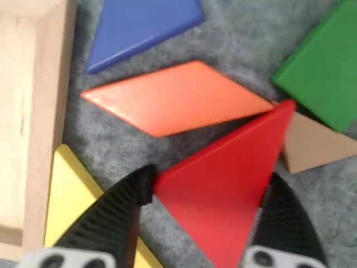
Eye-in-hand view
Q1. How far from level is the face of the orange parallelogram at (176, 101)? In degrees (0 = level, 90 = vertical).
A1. 1 deg

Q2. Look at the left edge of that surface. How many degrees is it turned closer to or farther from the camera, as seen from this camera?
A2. 3 deg farther

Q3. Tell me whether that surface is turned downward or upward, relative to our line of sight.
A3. down

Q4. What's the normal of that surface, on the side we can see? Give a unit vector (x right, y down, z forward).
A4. (-0.04, 0.35, -0.94)

